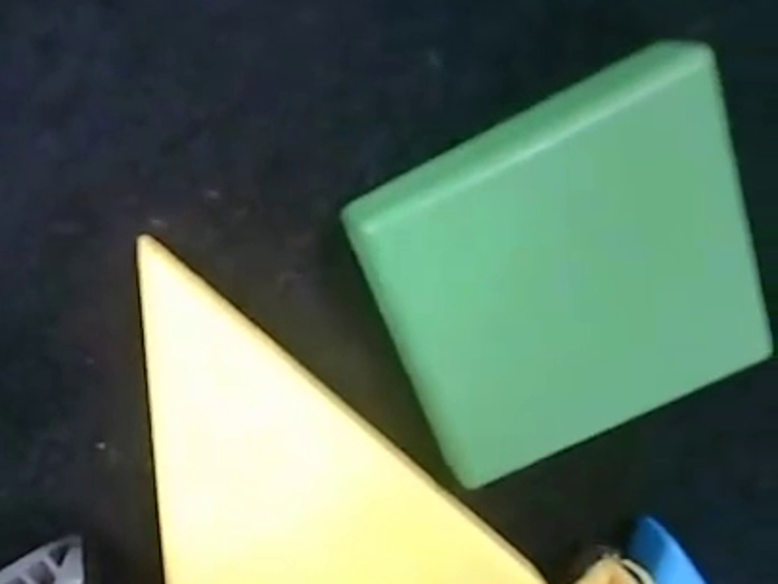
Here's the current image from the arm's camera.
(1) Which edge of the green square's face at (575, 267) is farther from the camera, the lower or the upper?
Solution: the lower edge
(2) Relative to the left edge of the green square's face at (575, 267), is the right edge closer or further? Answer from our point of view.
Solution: further
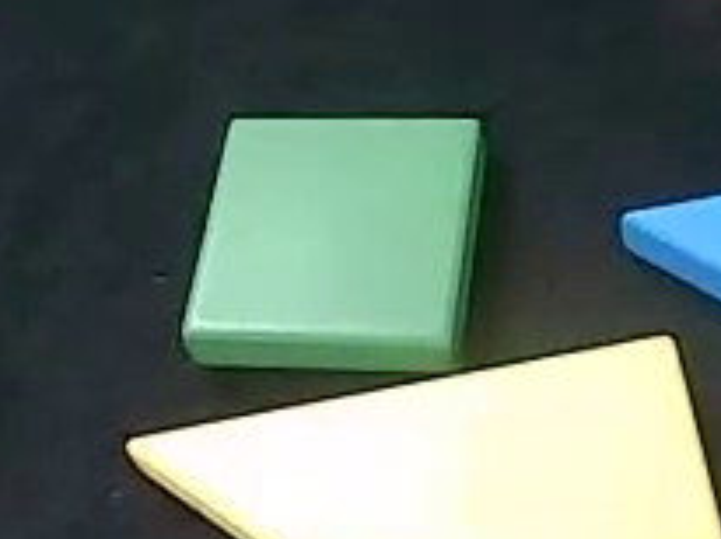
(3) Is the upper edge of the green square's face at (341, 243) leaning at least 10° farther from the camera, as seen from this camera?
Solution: yes
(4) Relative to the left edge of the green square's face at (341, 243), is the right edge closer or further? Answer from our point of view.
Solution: closer
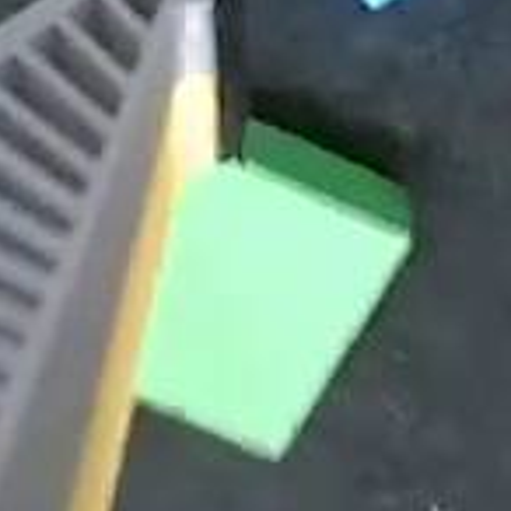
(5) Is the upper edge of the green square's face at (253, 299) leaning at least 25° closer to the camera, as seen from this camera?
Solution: yes
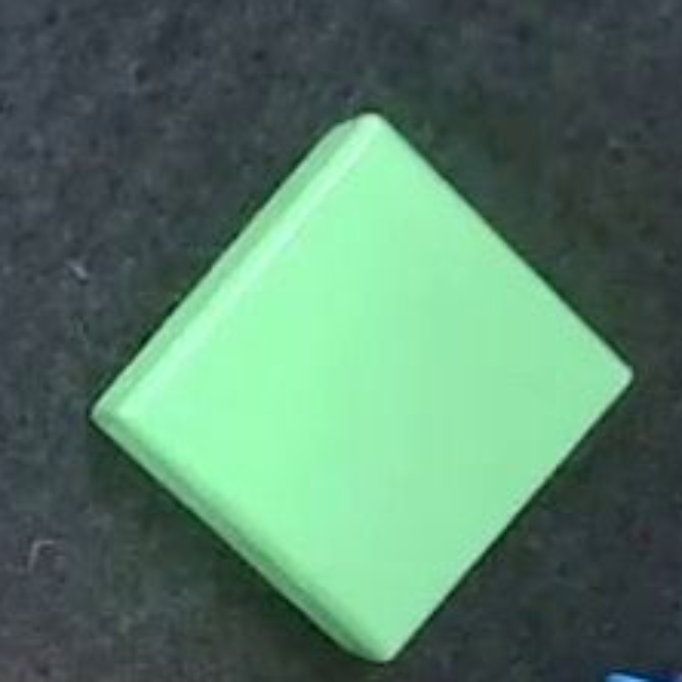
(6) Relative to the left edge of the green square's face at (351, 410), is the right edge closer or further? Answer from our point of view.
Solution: further
